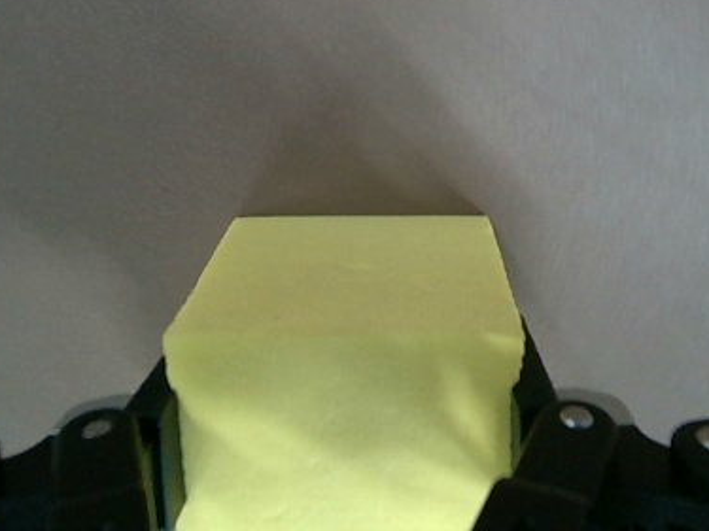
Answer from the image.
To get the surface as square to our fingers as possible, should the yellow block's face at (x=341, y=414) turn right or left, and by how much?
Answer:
Turn it 2 degrees left
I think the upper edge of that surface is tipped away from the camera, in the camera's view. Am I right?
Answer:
No
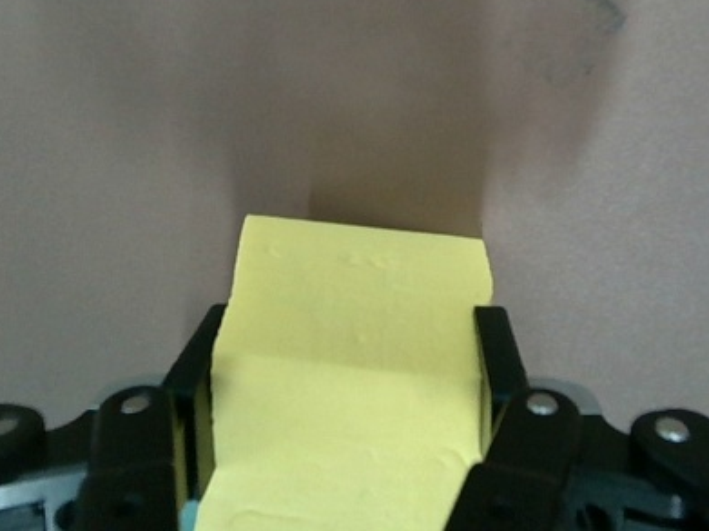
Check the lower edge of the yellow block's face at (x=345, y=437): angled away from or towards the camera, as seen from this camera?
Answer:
Away
